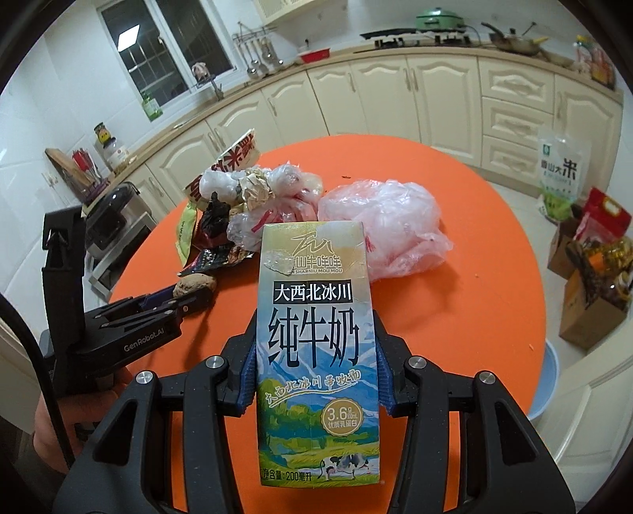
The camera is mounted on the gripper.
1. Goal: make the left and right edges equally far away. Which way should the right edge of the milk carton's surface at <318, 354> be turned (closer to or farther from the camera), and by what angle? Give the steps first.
Normal (right, down, forward): (-0.03, -0.47, -0.88)
Result: turn it 1 deg farther from the camera
